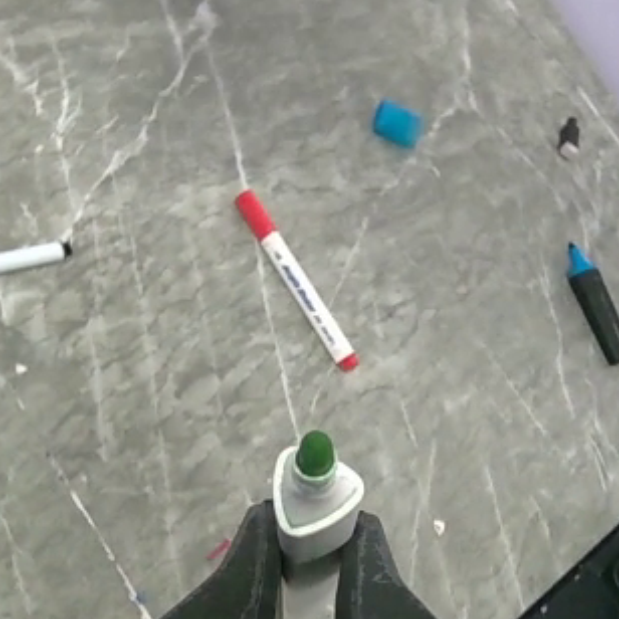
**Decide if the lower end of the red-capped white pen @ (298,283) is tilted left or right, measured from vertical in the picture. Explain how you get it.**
Ends: lower (352,368); upper (240,193)
Result: Right.

